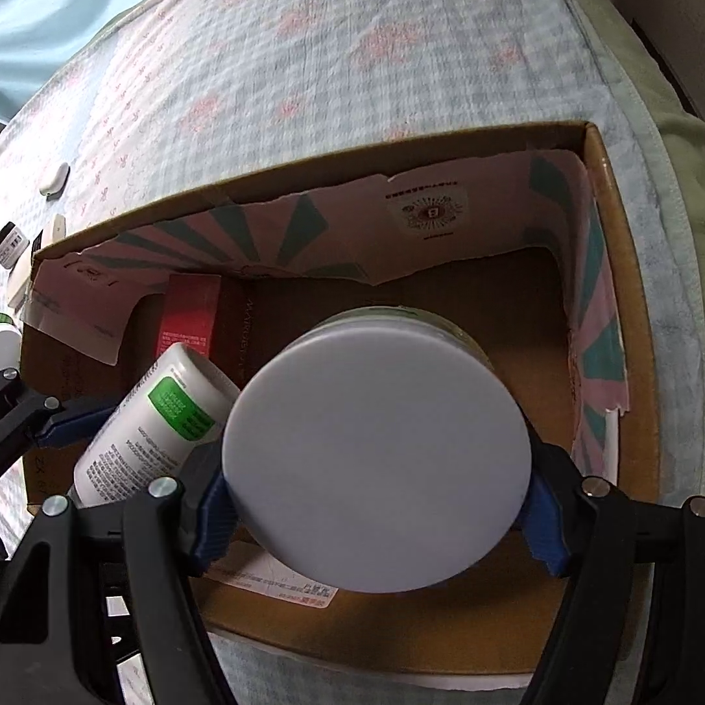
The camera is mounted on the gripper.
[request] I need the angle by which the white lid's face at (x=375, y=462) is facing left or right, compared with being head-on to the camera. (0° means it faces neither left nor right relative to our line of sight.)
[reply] left by 4 degrees
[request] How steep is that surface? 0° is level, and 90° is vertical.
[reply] 21 degrees
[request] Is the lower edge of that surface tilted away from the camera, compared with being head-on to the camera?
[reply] yes
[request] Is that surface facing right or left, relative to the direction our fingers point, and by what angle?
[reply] left by 4 degrees
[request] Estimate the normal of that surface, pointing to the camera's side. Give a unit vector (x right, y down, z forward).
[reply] (-0.12, 0.19, -0.97)
